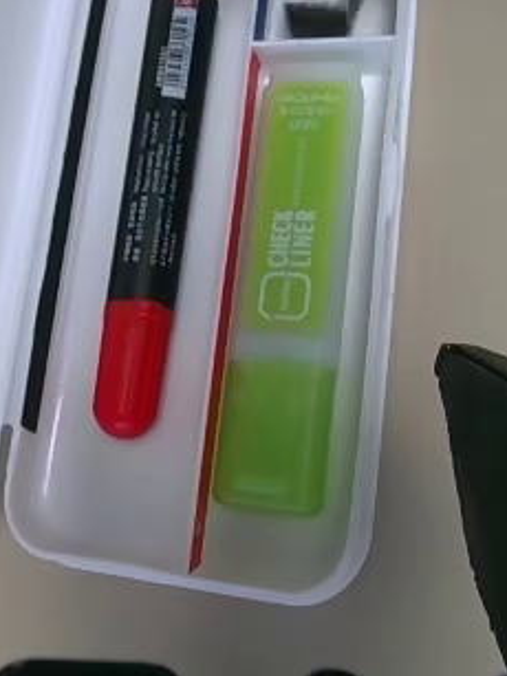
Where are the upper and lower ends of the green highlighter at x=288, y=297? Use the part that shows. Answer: x=312, y=77 and x=263, y=511
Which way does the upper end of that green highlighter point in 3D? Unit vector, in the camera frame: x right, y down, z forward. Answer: (0.11, -0.97, 0.20)
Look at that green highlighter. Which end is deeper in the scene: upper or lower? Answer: upper
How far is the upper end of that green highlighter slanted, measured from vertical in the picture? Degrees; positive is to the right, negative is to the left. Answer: 6
